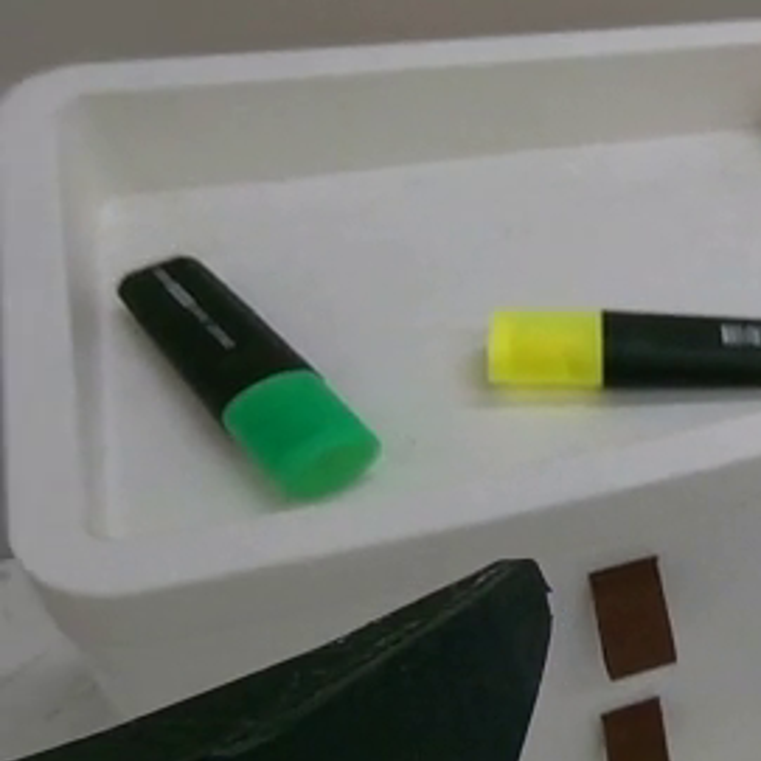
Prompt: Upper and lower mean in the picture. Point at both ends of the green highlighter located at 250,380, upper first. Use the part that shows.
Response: 144,265 and 348,485

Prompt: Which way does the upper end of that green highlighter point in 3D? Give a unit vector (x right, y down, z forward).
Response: x=-0.48, y=-0.52, z=0.71

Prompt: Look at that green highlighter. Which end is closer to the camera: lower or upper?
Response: Lower.

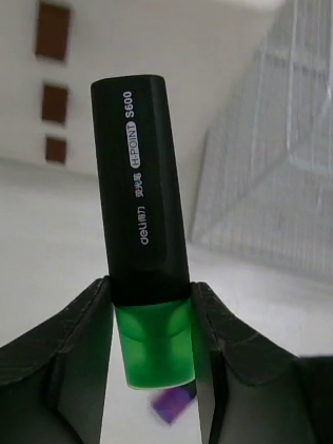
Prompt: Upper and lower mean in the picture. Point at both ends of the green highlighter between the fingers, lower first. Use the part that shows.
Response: 164,388 and 123,76

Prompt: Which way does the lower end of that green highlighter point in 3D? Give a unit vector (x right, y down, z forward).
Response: x=0.12, y=0.99, z=0.07

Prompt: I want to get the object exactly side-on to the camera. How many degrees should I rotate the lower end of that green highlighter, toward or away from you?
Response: Turn it 6 degrees toward me.

